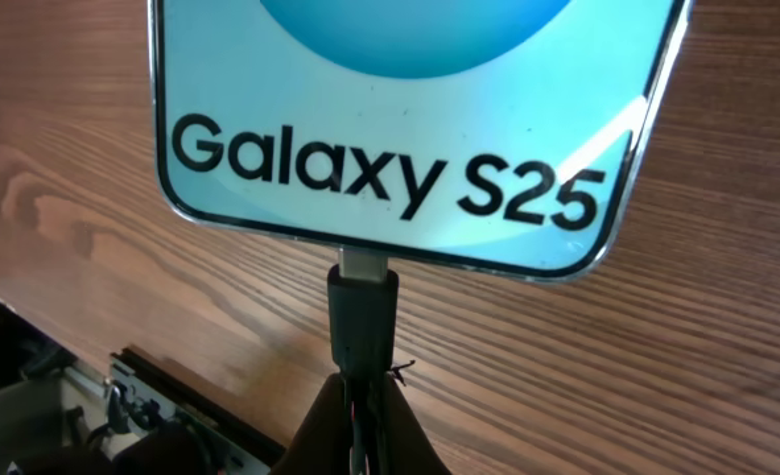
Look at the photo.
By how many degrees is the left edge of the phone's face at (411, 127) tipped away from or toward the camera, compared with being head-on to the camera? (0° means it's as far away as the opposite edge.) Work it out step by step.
Normal (right, down, forward): (-0.10, 0.26, -0.96)
Result: away from the camera by 3°
